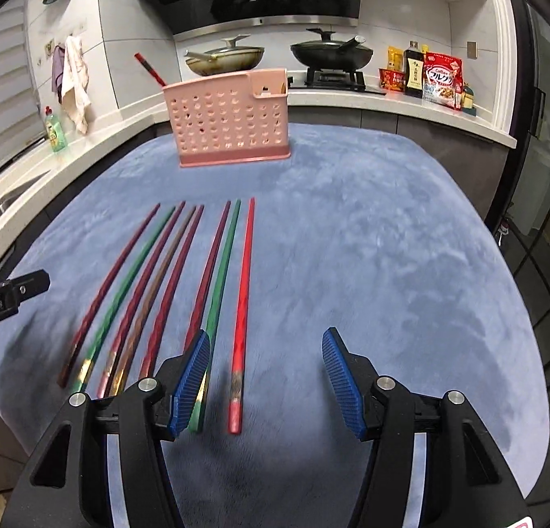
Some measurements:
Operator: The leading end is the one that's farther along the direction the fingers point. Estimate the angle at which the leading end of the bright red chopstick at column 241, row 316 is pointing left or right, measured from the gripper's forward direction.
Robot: 1° right.
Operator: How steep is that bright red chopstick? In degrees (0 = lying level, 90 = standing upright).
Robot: 0°.
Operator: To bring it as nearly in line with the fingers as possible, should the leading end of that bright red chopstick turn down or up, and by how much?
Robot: Turn it 33° down.
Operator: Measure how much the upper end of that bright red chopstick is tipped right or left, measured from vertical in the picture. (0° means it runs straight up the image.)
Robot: 5° right.
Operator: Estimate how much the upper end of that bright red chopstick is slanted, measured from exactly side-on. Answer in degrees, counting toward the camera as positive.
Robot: -41
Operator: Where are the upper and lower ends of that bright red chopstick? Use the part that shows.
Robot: column 252, row 197 and column 234, row 434
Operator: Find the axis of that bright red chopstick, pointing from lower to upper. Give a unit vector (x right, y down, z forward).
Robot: x=-0.01, y=-0.72, z=0.69
